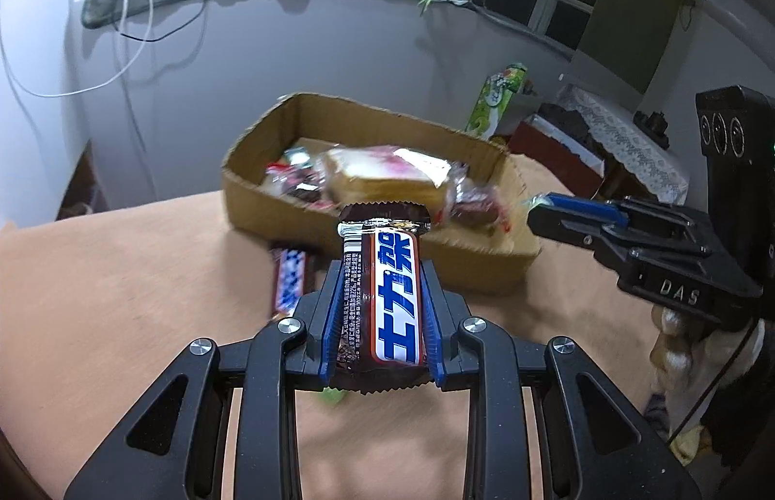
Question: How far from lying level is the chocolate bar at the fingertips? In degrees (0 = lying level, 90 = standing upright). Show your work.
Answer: Ends: upper x=382, y=203; lower x=382, y=392
Axis, lower to upper (right, down, forward): (-0.01, -0.85, 0.53)
Up: (0.24, -0.58, -0.78)
Result: 5 degrees.

